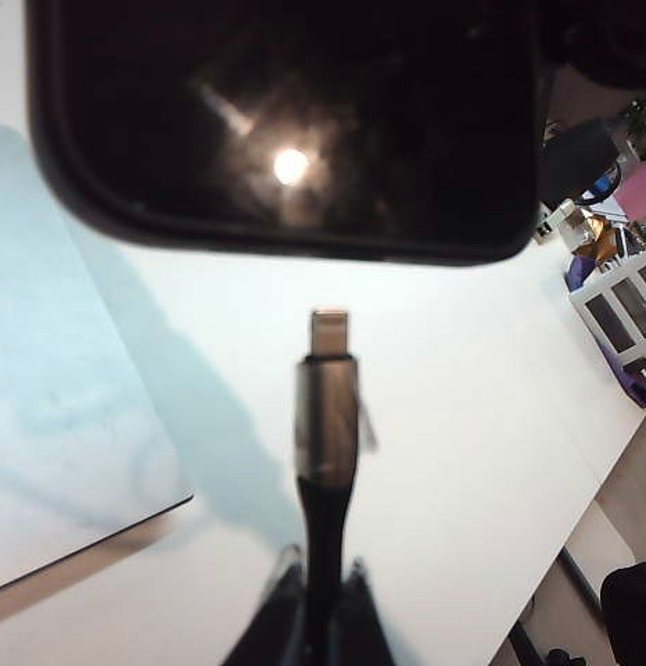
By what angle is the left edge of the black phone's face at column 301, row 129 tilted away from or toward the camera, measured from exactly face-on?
Toward the camera by 28°.
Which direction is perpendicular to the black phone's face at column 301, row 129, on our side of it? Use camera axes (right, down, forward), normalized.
(0.48, -0.04, -0.88)
